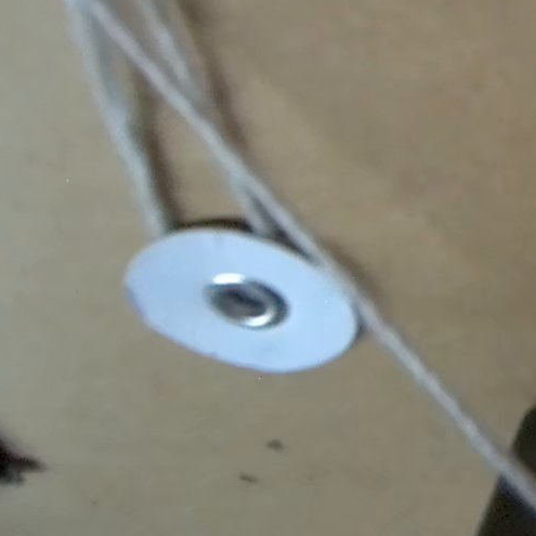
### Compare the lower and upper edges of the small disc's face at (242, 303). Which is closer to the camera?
Upper

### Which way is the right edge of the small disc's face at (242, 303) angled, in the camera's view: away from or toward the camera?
Toward

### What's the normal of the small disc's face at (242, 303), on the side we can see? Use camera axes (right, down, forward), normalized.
x=-0.32, y=0.82, z=-0.48

